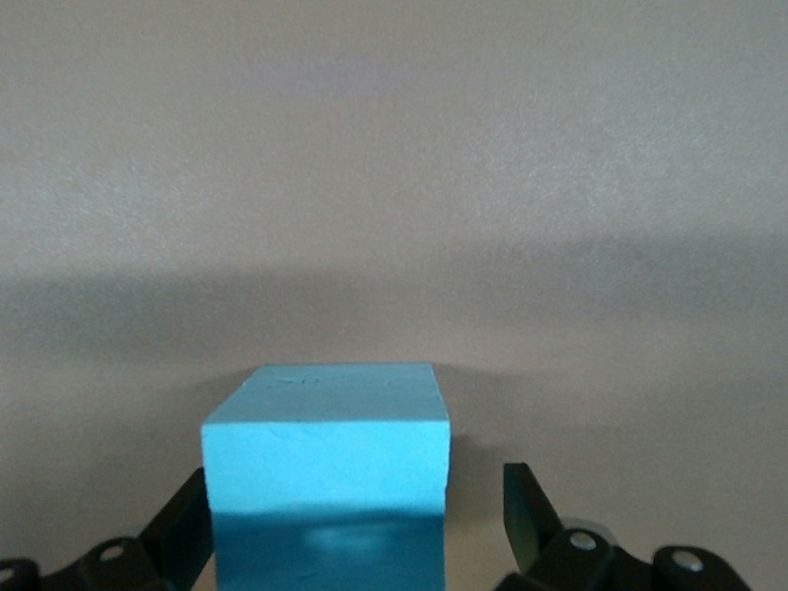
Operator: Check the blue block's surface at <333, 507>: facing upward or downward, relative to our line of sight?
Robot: down
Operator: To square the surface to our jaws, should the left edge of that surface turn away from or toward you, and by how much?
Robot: turn it 2° away from me
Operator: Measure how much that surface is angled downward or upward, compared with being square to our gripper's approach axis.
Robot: 2° down
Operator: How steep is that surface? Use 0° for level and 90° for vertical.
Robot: 2°
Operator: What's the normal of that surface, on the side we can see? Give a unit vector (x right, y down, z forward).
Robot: (0.04, 0.14, -0.99)
